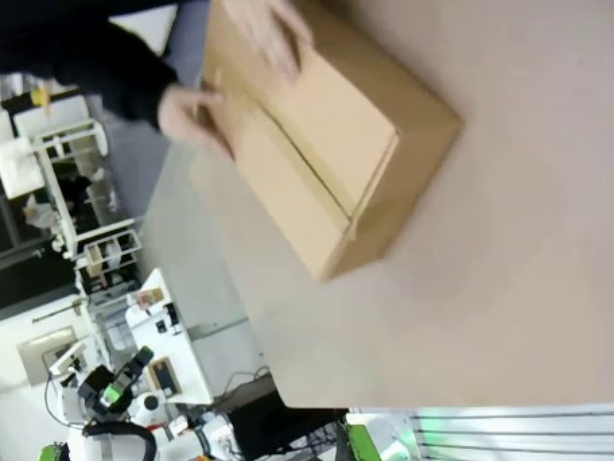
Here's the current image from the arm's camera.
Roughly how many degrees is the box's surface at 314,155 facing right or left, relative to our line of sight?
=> left by 53 degrees
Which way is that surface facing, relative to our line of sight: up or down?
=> down
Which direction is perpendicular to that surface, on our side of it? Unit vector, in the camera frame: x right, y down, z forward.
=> (-0.79, 0.27, -0.54)
